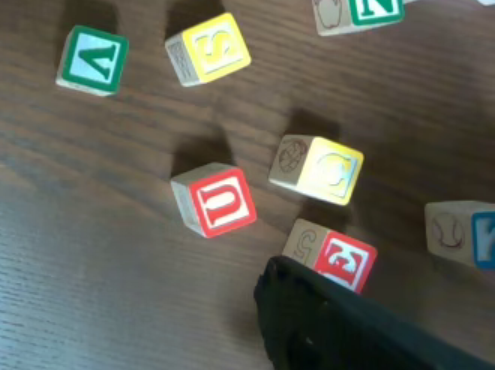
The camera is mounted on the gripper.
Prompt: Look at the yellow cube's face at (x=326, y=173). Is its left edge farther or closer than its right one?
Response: Closer.

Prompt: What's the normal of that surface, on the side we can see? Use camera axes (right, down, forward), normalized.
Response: (0.40, 0.15, -0.90)

